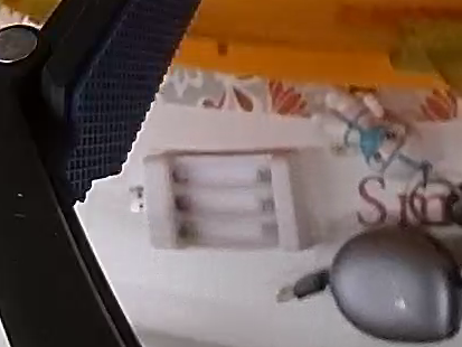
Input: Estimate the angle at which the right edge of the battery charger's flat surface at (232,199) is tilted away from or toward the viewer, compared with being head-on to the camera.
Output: Toward the viewer by 25°.
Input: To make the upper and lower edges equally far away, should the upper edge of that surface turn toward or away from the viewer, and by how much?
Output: Turn it away from the viewer by 4°.
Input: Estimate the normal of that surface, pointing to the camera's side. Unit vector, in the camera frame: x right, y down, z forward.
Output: [-0.42, 0.02, -0.91]
